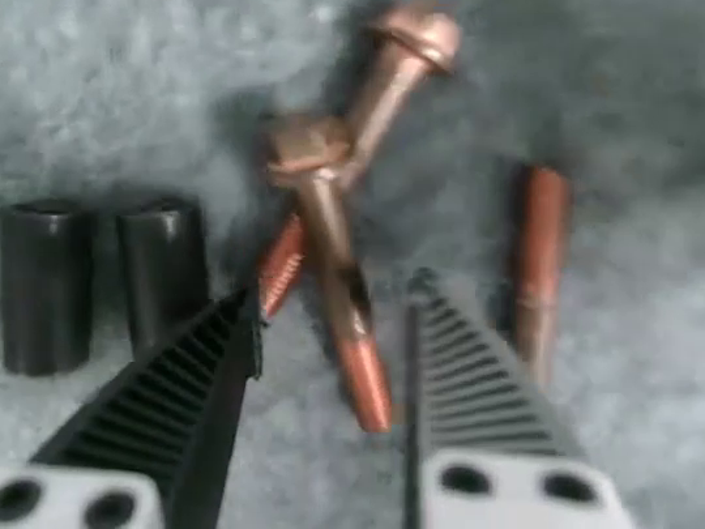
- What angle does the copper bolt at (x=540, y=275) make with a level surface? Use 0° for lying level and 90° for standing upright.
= 2°
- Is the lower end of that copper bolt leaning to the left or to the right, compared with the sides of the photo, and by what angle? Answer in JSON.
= {"direction": "left", "degrees": 5}
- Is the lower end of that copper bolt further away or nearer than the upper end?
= further away
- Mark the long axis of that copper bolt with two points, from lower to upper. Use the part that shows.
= (x=530, y=383) and (x=550, y=169)
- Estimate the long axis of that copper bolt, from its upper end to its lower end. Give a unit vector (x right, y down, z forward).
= (-0.07, 0.99, 0.16)
